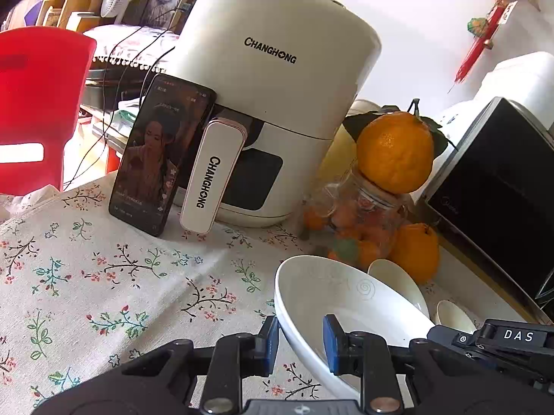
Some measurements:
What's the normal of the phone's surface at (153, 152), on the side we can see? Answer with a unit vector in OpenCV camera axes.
(-0.04, 0.20, -0.98)
